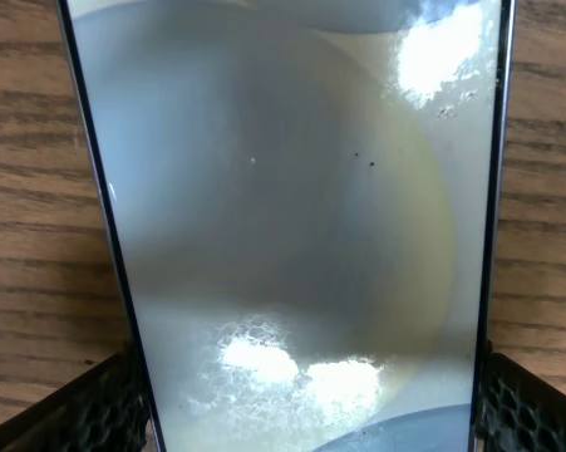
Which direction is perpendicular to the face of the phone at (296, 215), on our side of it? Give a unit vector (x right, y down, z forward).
(-0.10, 0.30, -0.95)
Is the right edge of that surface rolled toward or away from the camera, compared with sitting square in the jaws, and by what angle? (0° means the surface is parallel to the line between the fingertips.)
1 degree toward the camera
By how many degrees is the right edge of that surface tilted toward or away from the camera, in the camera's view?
4 degrees toward the camera
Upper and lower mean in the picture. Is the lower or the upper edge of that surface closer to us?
The upper edge
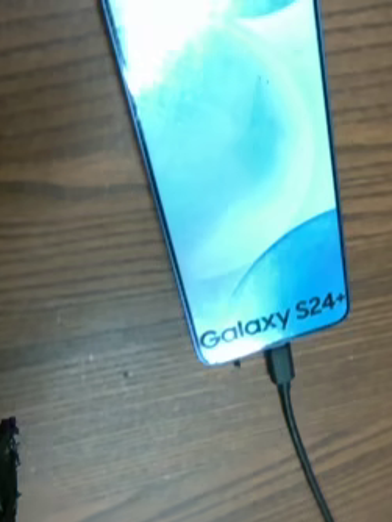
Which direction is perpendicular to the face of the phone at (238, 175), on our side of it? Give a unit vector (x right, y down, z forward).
(0.20, 0.33, -0.92)
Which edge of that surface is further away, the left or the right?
The right edge
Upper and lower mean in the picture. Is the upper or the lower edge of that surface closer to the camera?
The upper edge
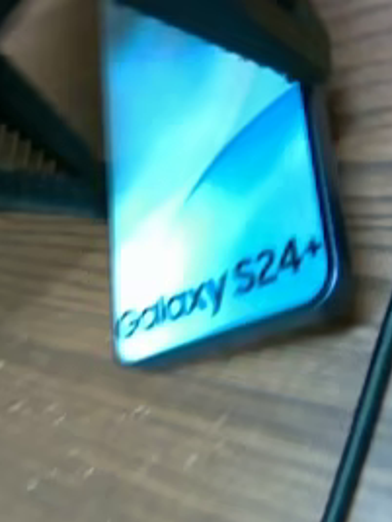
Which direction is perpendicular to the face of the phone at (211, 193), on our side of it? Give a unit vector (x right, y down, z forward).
(-0.63, -0.29, -0.72)
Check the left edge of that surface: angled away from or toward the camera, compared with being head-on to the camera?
Away from the camera
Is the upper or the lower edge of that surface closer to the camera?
The lower edge
